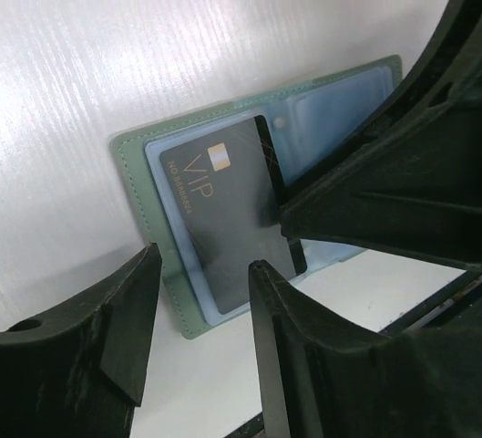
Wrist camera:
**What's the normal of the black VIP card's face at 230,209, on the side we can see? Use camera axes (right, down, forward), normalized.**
x=0.39, y=0.15, z=-0.91

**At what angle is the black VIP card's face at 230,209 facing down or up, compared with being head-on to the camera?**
8° down.

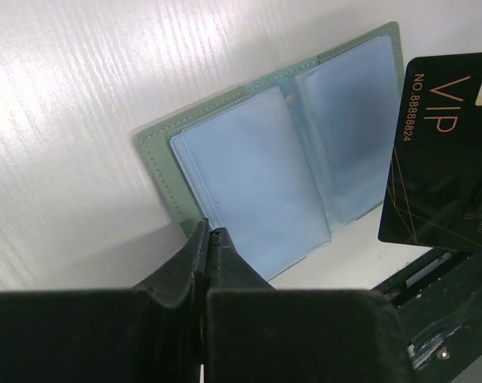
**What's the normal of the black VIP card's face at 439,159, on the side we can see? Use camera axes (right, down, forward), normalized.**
x=-0.48, y=0.38, z=-0.79

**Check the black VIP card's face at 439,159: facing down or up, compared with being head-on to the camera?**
Down.

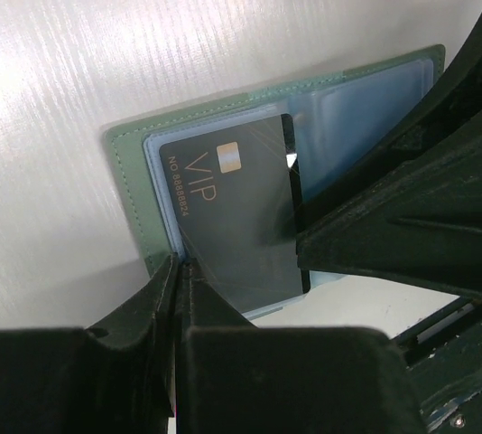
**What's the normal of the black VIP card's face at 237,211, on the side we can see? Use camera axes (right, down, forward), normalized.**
x=0.35, y=0.26, z=-0.90

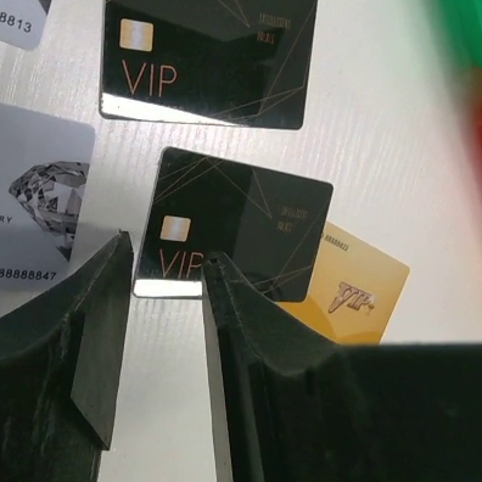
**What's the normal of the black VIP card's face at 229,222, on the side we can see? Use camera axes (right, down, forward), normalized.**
x=0.60, y=0.26, z=-0.75

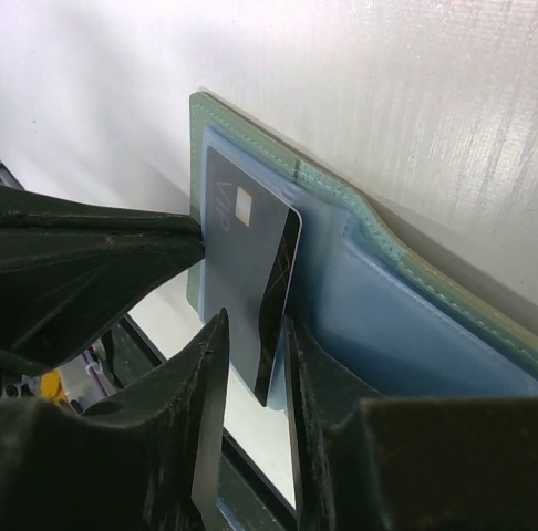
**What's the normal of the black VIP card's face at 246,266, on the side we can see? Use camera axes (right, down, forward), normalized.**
x=-0.81, y=0.25, z=-0.53

